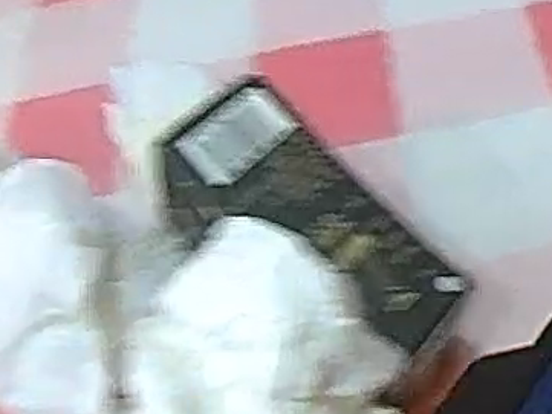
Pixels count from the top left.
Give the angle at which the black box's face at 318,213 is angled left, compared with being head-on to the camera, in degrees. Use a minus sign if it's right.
-2
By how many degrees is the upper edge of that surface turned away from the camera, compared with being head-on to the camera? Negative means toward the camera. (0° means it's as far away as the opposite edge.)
28
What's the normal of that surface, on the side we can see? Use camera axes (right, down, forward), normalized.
[0.00, -0.47, -0.88]
